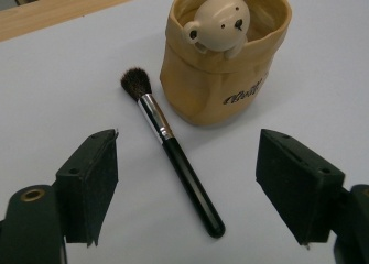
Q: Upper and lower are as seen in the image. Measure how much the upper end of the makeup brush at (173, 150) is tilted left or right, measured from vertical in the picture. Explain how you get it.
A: Ends: upper (129, 69); lower (220, 236)
Result: 29 degrees left
